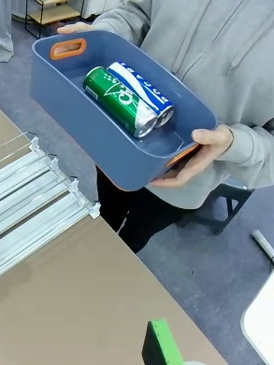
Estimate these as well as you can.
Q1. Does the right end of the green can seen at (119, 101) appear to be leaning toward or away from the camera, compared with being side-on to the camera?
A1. Toward the camera.

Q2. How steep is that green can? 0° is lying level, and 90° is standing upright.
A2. 2 deg.

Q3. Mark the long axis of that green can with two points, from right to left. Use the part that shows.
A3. (149, 131) and (88, 73)

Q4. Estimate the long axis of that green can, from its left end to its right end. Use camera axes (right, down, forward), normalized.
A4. [0.65, 0.73, -0.18]

